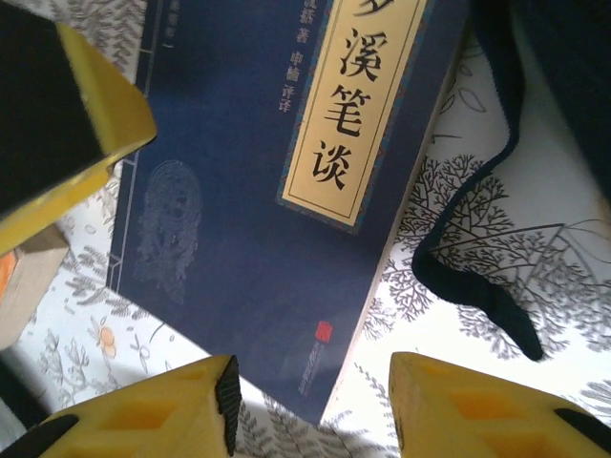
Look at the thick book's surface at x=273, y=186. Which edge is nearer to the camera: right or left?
right

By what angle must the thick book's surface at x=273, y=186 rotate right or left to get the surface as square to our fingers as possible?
turn it 27° right

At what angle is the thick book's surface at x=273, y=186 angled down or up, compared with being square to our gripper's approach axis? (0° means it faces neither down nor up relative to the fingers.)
17° up

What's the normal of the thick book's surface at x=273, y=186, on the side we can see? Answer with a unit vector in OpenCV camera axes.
(-0.44, 0.13, -0.89)

